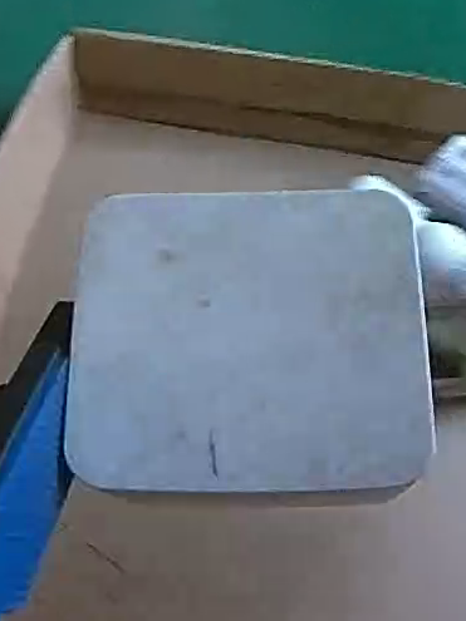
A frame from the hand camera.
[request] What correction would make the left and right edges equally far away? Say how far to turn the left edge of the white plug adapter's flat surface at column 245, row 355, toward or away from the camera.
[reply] Turn it 3° toward the camera
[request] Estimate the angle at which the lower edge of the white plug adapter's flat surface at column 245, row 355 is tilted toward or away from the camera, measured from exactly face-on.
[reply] 15° toward
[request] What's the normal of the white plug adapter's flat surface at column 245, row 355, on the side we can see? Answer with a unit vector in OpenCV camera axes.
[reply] x=-0.07, y=-0.31, z=-0.95
